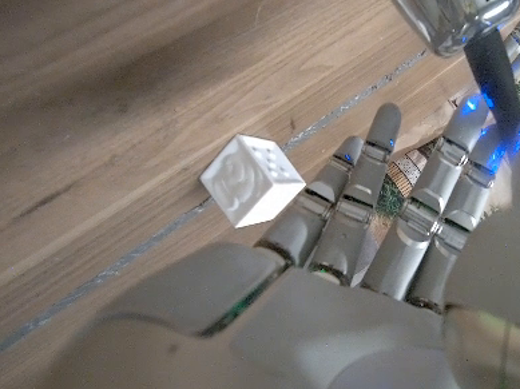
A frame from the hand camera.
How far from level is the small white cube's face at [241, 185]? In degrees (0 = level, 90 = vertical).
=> 89 degrees.
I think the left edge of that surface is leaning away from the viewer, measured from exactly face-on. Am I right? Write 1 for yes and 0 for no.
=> 1
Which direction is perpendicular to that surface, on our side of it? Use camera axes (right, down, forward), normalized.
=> x=-0.58, y=0.02, z=-0.82
